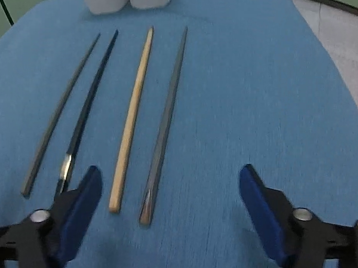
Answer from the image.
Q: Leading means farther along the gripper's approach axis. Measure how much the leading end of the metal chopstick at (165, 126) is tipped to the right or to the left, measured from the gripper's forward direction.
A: to the right by 10 deg
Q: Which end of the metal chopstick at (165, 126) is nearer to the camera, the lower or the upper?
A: the lower end
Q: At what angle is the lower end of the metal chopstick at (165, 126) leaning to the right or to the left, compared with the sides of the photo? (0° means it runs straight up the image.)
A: to the left by 12 deg
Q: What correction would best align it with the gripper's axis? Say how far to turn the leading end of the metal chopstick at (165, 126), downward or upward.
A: turn it downward by 33 deg
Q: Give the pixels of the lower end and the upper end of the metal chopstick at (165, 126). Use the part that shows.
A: (144, 226) and (186, 26)
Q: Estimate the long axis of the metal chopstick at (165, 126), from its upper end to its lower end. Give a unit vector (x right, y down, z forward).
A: [-0.13, 0.81, -0.57]
